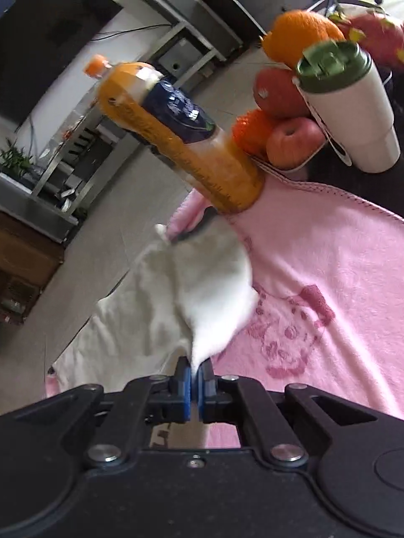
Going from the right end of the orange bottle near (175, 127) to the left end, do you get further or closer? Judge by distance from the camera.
Closer
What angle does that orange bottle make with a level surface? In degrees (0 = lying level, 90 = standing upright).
89 degrees
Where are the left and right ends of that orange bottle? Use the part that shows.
(91, 59) and (253, 203)
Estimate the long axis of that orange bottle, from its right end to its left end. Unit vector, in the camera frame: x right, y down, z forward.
(-0.66, -0.46, -0.60)
